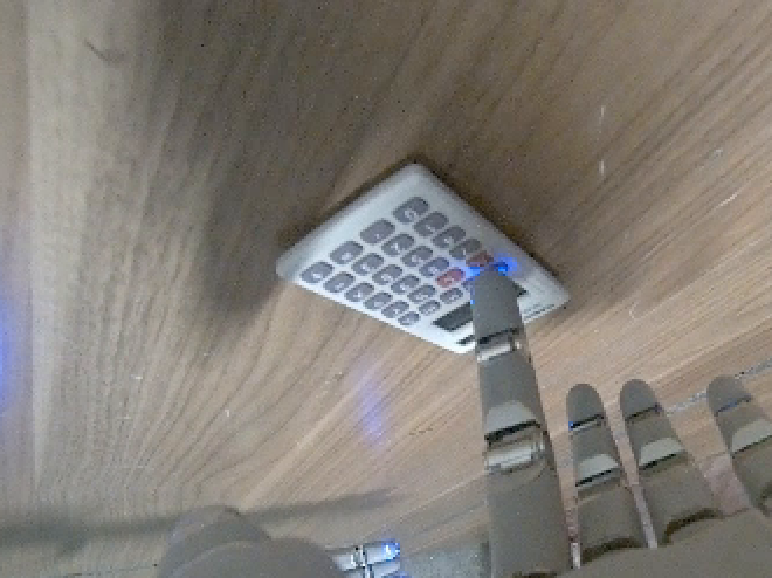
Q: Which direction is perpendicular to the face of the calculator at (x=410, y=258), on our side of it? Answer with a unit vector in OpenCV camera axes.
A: (0.09, 0.84, -0.53)
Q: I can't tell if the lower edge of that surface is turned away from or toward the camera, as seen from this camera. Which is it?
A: Away from the camera.
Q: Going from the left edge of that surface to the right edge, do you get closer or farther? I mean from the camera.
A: Farther.
